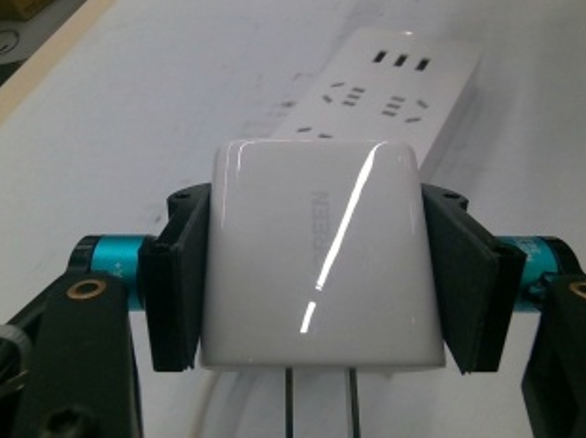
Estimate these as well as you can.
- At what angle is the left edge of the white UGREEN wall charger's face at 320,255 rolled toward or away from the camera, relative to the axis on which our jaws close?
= 2° away from the camera
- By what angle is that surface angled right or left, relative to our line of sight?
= 4° right
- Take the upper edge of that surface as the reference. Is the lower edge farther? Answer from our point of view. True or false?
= false
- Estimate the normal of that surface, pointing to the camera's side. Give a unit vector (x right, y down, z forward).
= (0.01, -0.33, -0.94)
